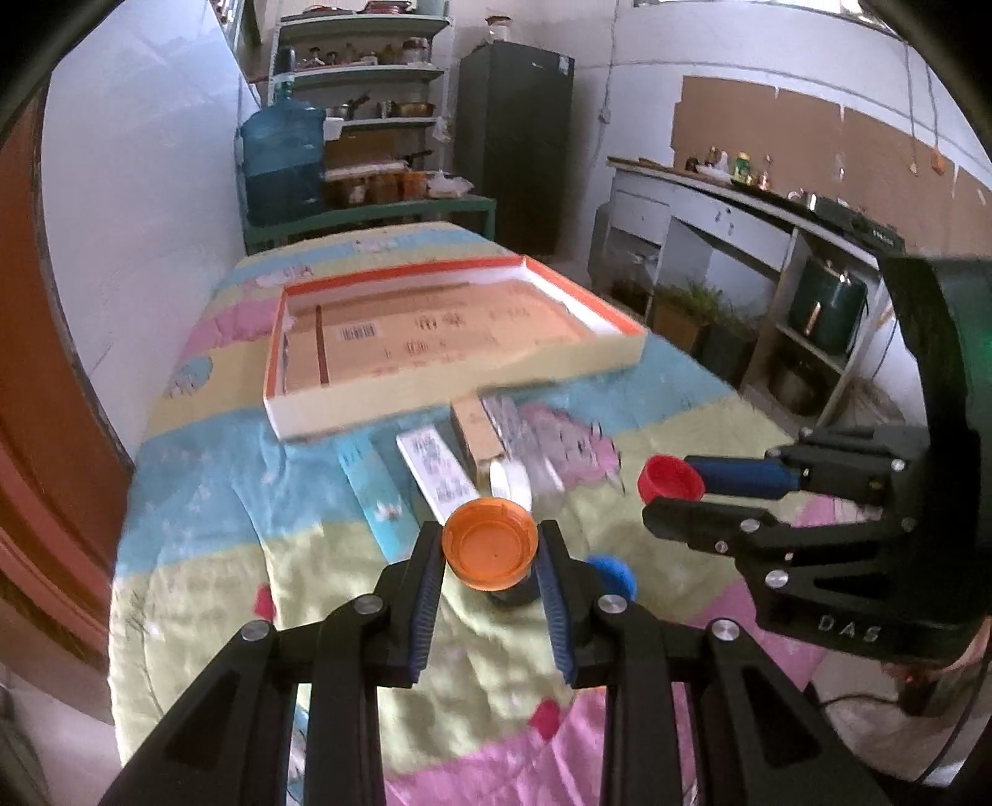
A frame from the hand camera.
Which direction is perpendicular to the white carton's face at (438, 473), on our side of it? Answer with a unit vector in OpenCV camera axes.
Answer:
(0.04, -0.78, -0.62)
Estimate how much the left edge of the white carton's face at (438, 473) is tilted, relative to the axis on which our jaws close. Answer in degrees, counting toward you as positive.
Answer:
1
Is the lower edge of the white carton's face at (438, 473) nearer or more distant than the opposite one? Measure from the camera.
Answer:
nearer
